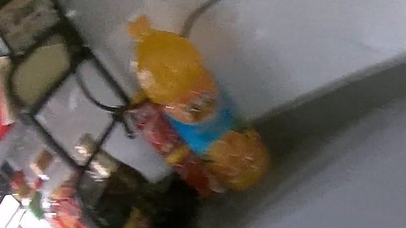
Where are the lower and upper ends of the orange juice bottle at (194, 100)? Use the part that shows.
(257, 182) and (137, 17)
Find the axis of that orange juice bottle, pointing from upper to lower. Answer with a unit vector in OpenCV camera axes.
(0.61, 0.76, 0.21)
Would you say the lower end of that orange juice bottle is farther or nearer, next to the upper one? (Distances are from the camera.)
Farther
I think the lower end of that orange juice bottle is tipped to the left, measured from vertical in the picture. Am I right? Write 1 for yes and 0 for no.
0
